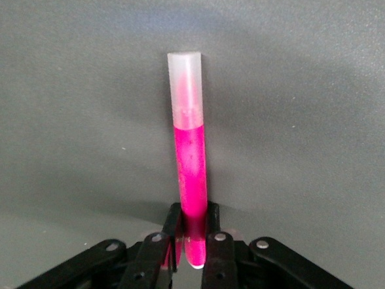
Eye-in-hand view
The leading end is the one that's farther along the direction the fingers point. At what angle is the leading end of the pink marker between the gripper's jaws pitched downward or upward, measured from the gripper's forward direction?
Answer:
74° downward
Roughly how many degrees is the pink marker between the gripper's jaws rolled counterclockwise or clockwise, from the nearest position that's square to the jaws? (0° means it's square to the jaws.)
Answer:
0°
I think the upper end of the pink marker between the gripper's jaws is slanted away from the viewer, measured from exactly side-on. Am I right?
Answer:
No
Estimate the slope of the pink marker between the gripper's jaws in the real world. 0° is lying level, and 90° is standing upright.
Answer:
2°
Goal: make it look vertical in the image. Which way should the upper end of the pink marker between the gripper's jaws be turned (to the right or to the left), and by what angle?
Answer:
Turn it 4° to the right
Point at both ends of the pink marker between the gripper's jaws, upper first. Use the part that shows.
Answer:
(183, 52) and (197, 268)
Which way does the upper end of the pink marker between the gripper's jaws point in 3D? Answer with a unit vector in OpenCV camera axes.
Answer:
(-0.06, -0.92, -0.40)
